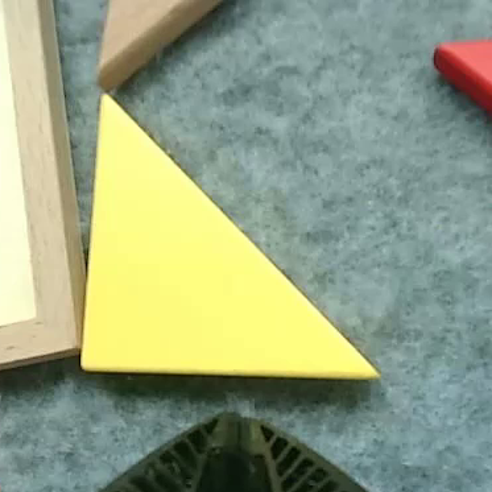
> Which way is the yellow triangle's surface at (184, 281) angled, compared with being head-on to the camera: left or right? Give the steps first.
Normal (right, down, forward): (-0.23, -0.26, -0.94)
Result: Left.
